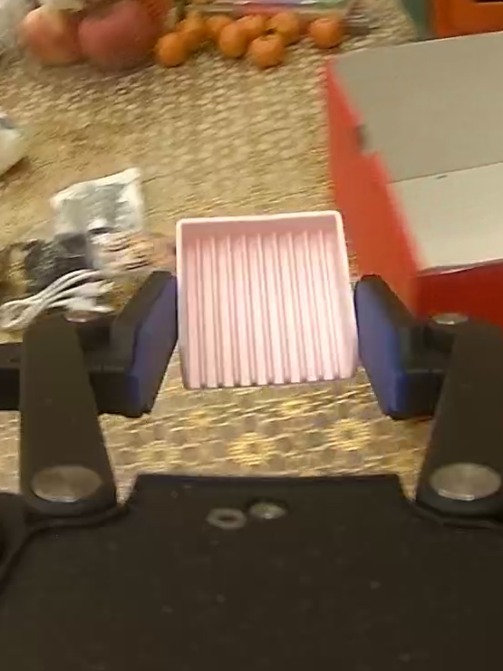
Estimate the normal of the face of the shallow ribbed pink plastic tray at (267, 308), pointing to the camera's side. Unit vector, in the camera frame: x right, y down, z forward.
(-0.07, -0.21, -0.97)
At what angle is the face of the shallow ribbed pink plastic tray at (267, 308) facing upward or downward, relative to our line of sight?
up by 15 degrees
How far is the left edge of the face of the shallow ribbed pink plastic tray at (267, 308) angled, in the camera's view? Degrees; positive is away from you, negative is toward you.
3
